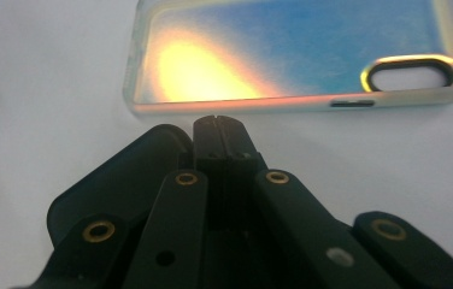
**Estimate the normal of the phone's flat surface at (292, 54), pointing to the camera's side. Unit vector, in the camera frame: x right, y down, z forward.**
(-0.15, -0.30, -0.94)

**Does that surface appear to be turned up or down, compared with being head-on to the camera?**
Up.

